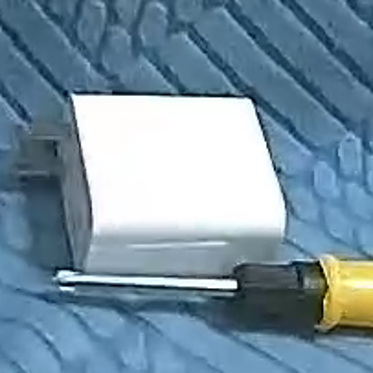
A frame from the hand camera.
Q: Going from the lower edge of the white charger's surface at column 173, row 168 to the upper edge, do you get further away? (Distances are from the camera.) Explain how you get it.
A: Normal (right, down, forward): [0.22, -0.67, -0.71]
Result: Yes.
